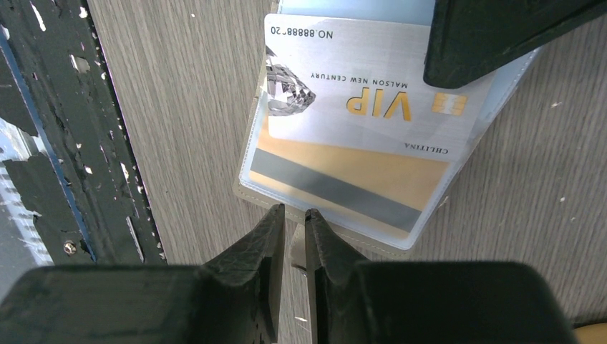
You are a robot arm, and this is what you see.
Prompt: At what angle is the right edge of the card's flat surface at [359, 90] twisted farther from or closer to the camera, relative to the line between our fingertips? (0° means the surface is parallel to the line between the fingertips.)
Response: 15° closer

